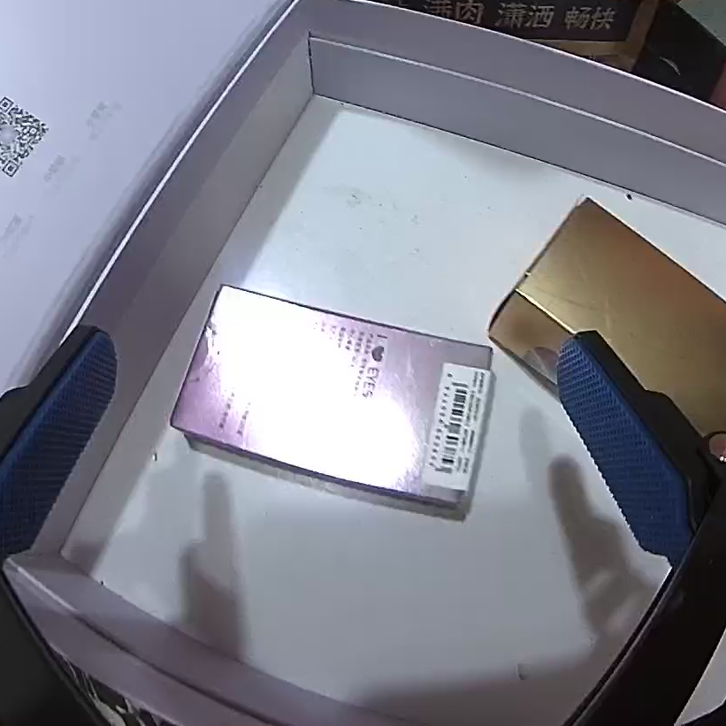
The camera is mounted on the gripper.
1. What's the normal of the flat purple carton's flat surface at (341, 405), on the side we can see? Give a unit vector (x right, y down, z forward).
(0.00, -0.22, -0.98)
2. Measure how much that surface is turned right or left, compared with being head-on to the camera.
Left by 2°
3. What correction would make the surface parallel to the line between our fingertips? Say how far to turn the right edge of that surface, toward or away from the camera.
Turn it away from the camera by 4°
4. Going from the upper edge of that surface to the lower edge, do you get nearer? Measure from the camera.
Yes
